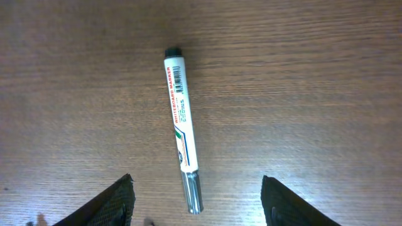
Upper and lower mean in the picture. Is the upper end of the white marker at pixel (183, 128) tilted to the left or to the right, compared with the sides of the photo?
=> to the left
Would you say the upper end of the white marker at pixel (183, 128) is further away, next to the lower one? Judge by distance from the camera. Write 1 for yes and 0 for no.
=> 0
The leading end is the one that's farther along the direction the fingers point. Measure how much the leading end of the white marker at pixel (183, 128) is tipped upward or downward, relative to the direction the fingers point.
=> upward by 72 degrees
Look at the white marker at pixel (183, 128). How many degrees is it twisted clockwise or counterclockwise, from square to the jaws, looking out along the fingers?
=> counterclockwise by 9 degrees
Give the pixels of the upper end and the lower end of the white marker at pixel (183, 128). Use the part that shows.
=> (171, 47) and (196, 214)
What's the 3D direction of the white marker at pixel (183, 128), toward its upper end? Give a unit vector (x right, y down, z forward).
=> (-0.13, -0.98, -0.12)
